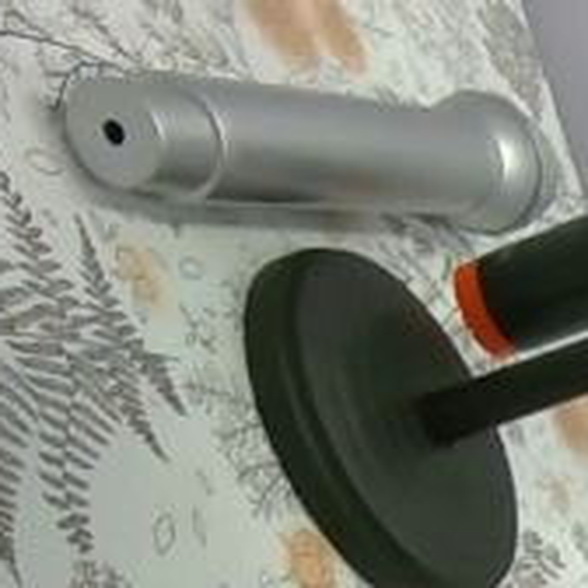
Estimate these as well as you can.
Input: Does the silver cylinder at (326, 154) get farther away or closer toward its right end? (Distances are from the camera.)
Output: farther away
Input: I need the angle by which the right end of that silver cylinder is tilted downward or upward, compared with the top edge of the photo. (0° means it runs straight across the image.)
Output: 4 degrees downward
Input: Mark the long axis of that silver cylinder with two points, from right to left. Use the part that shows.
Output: (553, 170) and (66, 133)
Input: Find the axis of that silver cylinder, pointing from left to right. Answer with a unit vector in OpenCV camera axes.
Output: x=0.54, y=-0.09, z=0.83
